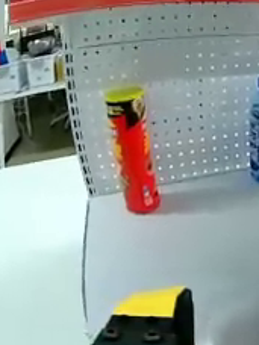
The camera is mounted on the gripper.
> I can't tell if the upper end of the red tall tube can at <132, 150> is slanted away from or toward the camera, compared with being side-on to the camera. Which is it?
toward
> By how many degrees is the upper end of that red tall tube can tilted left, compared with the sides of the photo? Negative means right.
11
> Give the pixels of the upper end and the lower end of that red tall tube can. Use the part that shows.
<123, 87> and <147, 212>
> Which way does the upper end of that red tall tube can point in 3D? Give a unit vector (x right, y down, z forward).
[-0.21, -0.87, -0.45]
